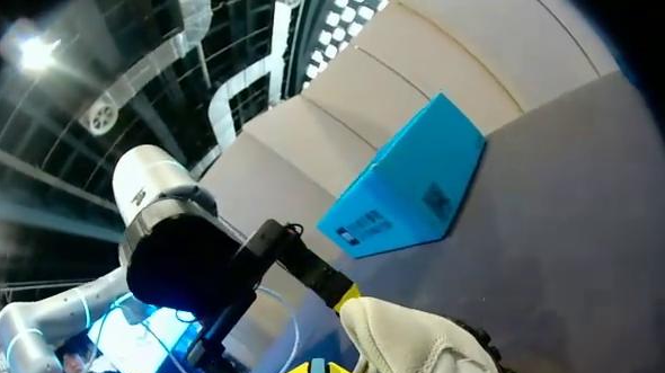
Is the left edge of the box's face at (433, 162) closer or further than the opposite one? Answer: closer
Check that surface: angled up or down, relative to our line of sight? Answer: up
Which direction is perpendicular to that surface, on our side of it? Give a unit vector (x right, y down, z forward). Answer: [0.29, -0.37, -0.88]
